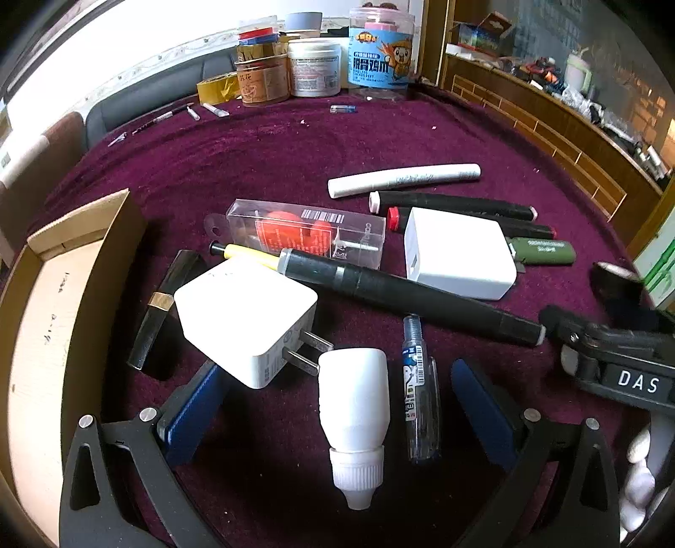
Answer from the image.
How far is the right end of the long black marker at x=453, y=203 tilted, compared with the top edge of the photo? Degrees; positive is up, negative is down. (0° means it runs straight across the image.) -6
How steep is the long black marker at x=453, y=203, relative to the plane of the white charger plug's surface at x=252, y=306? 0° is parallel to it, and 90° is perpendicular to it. 9°
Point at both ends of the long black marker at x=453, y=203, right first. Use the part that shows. x=537, y=214 and x=368, y=198
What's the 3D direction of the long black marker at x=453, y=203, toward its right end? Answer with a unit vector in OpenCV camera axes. (1.00, -0.02, 0.05)
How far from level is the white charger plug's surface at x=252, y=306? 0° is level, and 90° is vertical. 16°
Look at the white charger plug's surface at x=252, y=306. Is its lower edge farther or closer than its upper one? closer
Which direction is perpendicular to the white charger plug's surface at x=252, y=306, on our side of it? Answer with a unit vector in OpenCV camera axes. (0.18, -0.73, -0.66)
